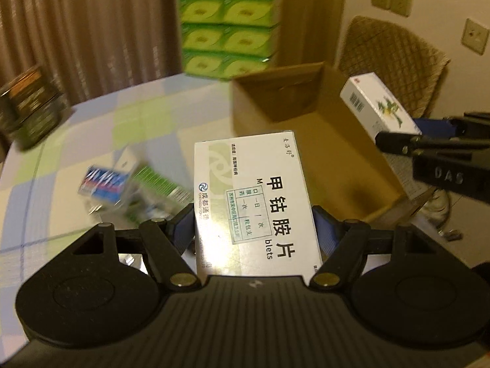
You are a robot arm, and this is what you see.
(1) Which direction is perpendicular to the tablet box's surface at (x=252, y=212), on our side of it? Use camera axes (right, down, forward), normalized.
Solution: (-0.09, -0.42, -0.90)
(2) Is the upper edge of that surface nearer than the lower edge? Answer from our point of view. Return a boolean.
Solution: false
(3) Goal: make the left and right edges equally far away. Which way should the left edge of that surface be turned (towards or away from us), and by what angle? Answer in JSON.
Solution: {"turn": "towards", "degrees": 4}
